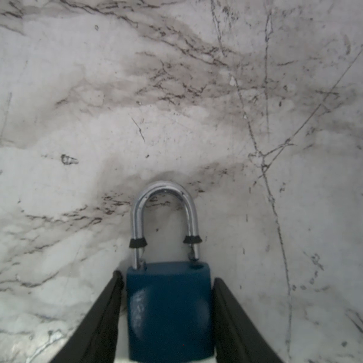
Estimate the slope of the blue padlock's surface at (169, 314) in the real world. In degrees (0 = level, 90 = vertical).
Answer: 2 degrees.
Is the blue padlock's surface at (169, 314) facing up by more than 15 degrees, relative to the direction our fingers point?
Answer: Yes.
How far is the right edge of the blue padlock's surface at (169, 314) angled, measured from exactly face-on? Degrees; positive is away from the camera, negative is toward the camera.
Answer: 2
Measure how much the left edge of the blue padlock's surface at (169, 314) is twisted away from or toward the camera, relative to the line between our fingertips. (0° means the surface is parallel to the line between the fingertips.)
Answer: Toward by 1 degree.
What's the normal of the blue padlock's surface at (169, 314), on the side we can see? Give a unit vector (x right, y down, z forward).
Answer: [0.08, -0.09, -0.99]
